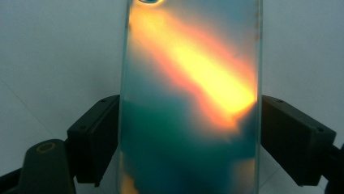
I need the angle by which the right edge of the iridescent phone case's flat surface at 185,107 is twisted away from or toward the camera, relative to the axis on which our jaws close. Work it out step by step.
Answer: Normal (right, down, forward): x=-0.02, y=-0.04, z=-1.00
Line between the fingertips: x=1.00, y=0.01, z=0.01
Result: Toward by 2 degrees.
